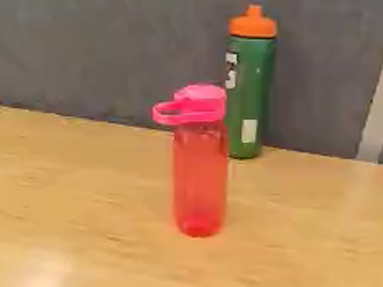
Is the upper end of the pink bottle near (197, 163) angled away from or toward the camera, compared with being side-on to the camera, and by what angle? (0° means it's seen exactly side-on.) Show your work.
Ends: upper (196, 84); lower (199, 235)
Axis, lower to upper (right, down, forward): x=-0.03, y=-0.94, z=-0.34
Result: Toward by 23 deg.

